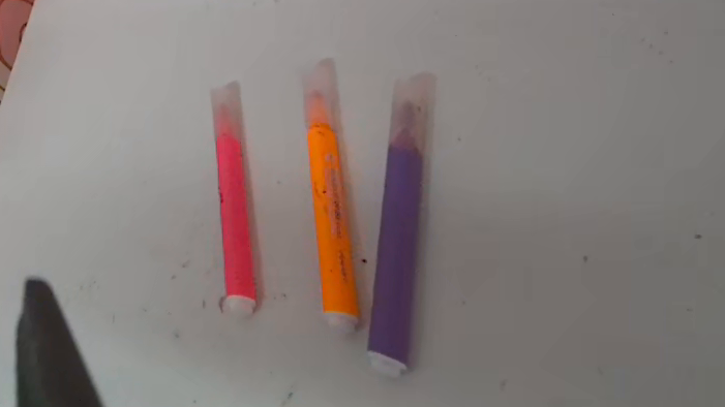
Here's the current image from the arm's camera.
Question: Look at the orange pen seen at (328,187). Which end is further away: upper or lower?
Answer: The upper end.

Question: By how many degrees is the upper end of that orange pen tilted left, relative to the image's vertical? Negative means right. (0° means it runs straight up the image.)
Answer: 5

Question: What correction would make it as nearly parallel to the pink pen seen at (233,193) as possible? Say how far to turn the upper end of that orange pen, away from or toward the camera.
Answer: Turn it away from the camera by 1°.

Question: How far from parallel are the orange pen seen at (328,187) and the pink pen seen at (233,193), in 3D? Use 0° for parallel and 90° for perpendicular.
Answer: 4°.

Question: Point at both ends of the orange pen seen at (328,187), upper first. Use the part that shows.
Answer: (316,59) and (341,329)

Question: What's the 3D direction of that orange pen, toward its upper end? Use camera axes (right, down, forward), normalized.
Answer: [-0.04, -0.88, 0.47]

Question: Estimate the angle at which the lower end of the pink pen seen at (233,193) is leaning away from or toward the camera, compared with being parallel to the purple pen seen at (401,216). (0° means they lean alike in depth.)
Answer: Toward the camera by 11°.

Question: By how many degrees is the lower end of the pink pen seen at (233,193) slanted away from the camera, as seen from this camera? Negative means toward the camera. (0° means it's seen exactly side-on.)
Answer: -30

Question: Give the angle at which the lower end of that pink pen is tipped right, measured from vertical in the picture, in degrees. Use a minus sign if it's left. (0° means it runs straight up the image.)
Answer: 4

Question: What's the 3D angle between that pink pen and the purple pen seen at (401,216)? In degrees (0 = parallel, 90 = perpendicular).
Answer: 19°.

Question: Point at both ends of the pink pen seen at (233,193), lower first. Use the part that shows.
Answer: (242,316) and (224,82)

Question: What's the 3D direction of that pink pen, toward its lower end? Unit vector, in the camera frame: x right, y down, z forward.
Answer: [0.11, 0.87, -0.48]

